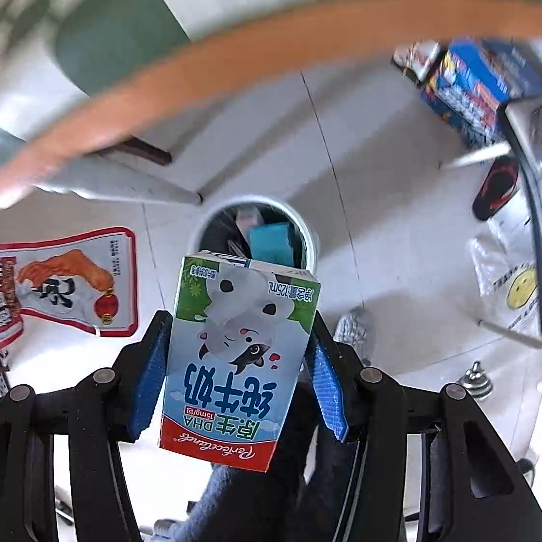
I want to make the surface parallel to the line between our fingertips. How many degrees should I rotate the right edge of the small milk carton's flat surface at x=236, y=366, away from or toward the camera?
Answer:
Turn it 6 degrees away from the camera.
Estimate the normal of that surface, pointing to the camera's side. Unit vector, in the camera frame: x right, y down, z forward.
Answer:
(0.02, 0.01, -1.00)
